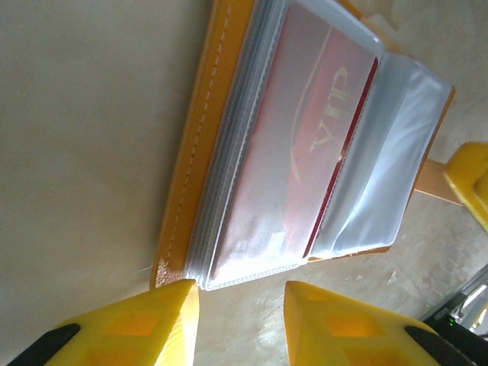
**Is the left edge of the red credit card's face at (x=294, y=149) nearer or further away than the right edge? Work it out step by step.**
Normal (right, down, forward): (0.64, 0.33, -0.70)
Result: Nearer.

